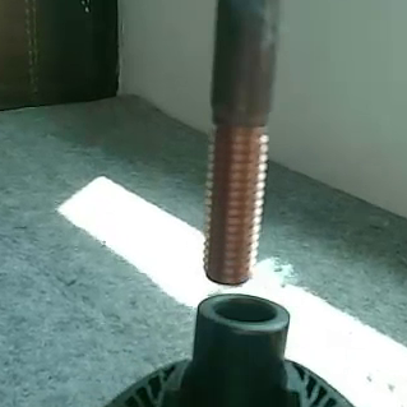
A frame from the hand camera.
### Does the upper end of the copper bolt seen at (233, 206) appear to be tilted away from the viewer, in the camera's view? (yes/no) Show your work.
Ends: upper (237, 125); lower (228, 284)
Axis, lower to upper (right, down, forward): x=0.04, y=-0.97, z=-0.25
Result: no

